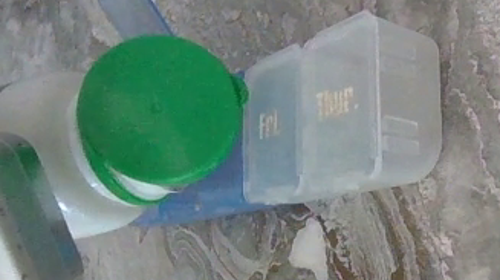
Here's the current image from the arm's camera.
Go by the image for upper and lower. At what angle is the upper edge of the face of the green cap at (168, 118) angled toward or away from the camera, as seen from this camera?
away by 7 degrees
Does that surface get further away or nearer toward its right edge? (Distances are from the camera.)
nearer
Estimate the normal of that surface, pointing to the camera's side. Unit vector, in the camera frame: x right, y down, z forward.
x=-0.19, y=-0.08, z=-0.98
